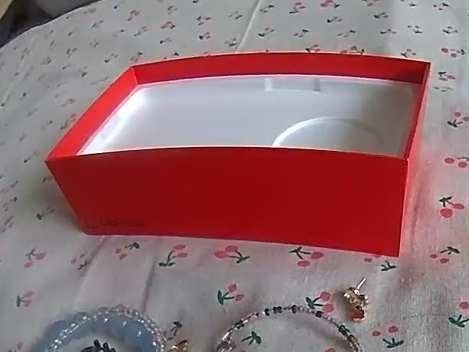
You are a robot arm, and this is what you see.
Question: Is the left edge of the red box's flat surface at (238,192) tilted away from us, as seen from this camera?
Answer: Yes

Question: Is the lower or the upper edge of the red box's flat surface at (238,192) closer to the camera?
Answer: Upper

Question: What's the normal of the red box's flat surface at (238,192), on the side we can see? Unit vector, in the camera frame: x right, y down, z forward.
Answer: [-0.34, 0.61, -0.71]

